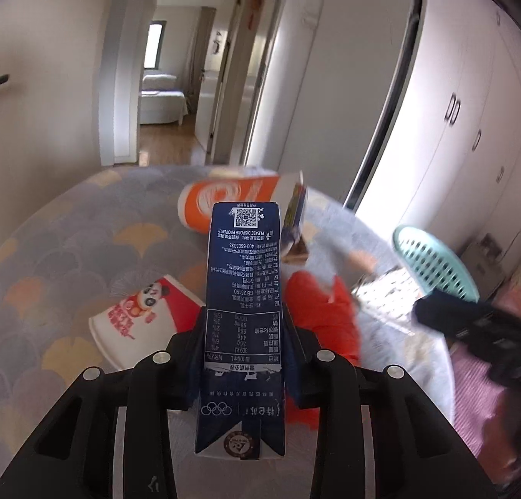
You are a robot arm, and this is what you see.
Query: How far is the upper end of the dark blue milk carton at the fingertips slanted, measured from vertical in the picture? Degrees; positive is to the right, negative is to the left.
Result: 1
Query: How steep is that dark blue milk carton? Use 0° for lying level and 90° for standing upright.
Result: 11°
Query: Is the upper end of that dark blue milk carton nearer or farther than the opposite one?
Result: farther
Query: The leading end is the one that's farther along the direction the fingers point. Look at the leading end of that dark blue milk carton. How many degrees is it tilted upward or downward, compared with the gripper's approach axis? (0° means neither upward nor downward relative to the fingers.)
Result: upward by 42°
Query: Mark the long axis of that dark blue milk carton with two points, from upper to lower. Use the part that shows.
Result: x=247, y=202 and x=241, y=459
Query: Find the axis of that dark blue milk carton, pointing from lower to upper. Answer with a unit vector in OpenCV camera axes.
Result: x=-0.01, y=-0.83, z=0.56
